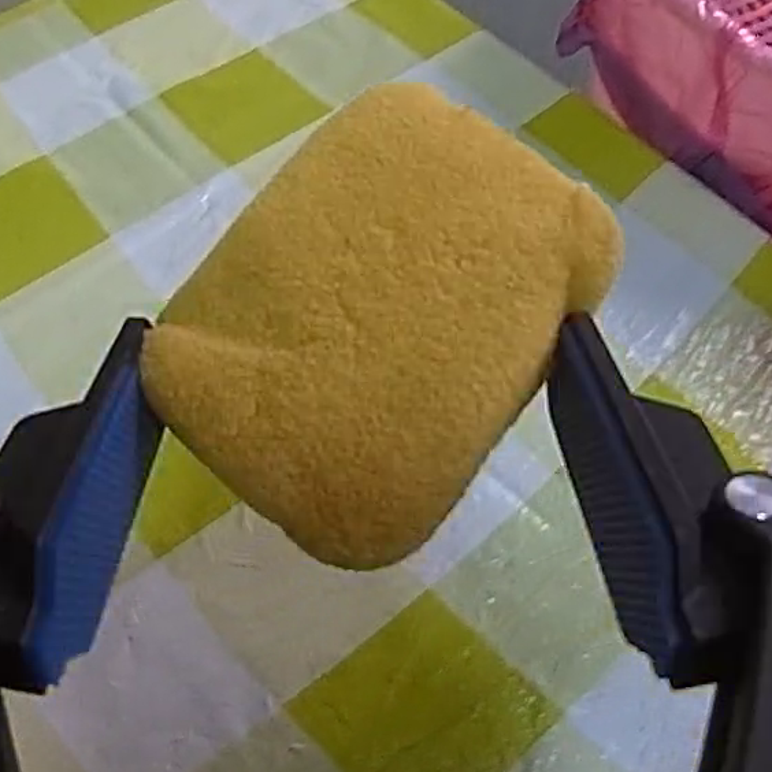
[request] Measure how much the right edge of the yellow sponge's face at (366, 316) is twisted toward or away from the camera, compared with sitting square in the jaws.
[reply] 1 degree toward
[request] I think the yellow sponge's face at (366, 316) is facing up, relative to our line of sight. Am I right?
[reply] Yep
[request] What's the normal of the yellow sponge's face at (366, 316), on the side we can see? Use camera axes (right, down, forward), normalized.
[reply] x=0.02, y=-0.24, z=-0.97
